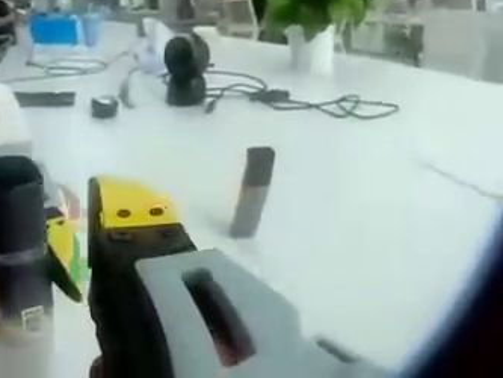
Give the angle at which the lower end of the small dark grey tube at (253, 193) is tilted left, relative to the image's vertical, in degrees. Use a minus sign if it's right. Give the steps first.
Ends: lower (240, 238); upper (263, 147)
Result: 14

